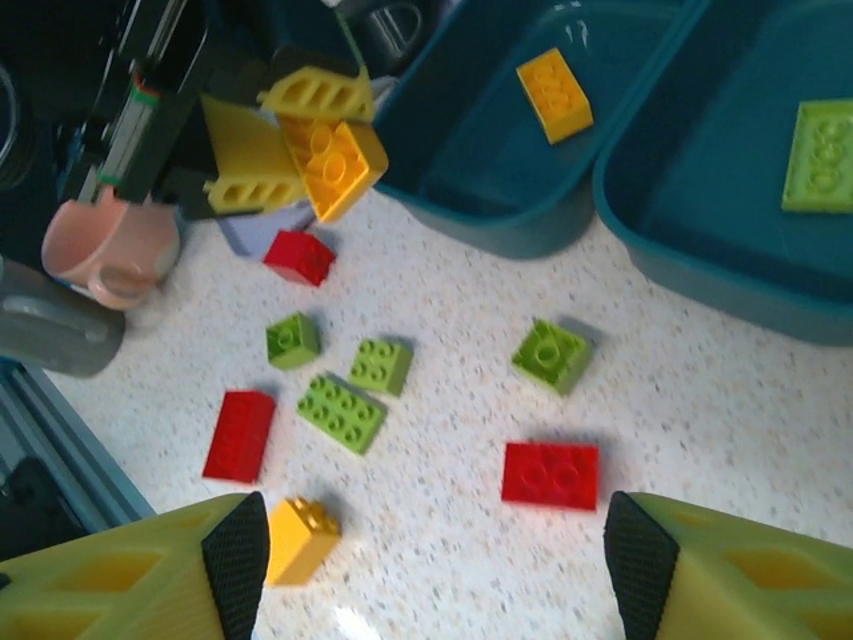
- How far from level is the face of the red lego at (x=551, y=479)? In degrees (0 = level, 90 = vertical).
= 3 deg.
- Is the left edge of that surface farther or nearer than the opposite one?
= Farther.
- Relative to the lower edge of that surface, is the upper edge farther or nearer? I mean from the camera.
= Farther.
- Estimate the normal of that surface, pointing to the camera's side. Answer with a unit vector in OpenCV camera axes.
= (-0.42, -0.43, -0.80)
